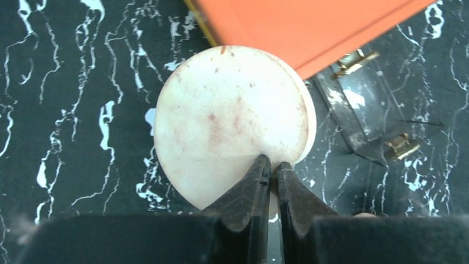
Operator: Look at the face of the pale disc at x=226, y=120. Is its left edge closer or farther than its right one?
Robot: Farther.
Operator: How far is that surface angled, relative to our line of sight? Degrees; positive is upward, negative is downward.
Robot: -4
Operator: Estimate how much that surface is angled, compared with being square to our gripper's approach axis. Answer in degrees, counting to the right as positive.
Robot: -12
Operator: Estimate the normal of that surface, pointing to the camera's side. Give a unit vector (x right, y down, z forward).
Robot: x=-0.29, y=0.11, z=-0.95
